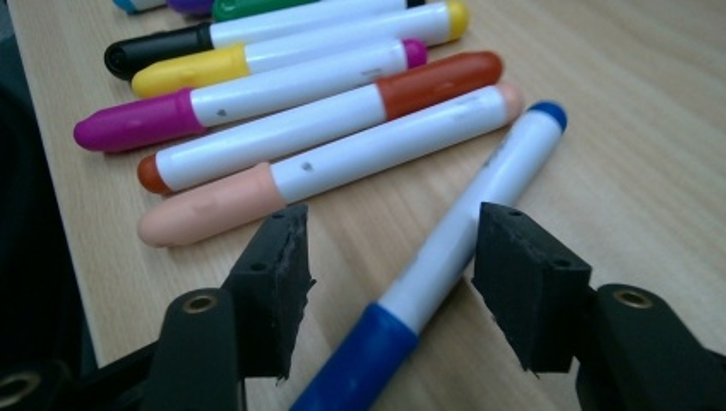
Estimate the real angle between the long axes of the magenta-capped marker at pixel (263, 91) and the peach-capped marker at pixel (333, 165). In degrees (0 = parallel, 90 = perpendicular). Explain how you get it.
Ends: right (425, 48); left (77, 141)
Axis, left to right (right, down, forward): [0.96, -0.27, 0.04]
Other ends: right (520, 96); left (140, 237)
Other axis, left to right: [0.93, -0.36, 0.09]
Result: 6 degrees.
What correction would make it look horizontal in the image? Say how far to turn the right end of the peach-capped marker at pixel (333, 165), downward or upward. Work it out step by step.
Ends: right (520, 96); left (140, 237)
Result: Turn it 20 degrees downward.
